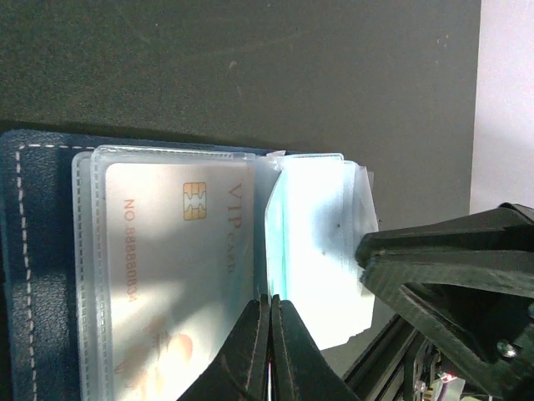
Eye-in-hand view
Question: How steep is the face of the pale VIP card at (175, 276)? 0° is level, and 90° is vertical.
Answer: 4°

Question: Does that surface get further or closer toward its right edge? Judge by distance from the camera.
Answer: further

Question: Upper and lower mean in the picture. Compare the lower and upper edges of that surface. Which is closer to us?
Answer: upper

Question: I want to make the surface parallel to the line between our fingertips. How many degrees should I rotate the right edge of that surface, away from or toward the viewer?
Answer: turn it toward the viewer by 47°

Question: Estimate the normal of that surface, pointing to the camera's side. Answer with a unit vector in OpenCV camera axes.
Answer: (0.72, 0.08, -0.69)

